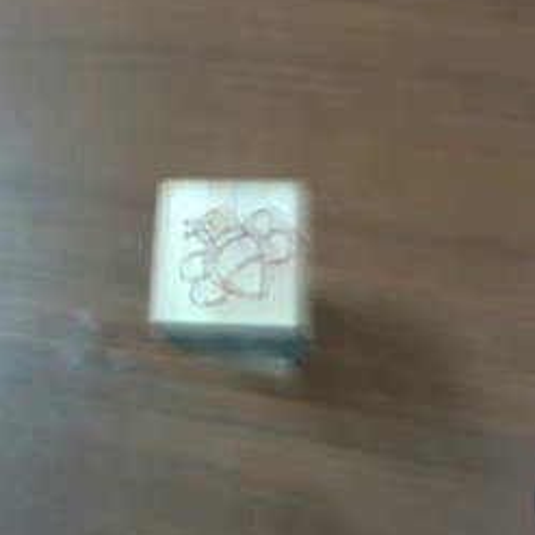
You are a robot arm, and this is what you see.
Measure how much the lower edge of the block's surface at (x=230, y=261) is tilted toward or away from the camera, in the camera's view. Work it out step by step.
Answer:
Normal (right, down, forward): x=-0.05, y=-0.22, z=-0.97
Result: 13 degrees toward the camera.
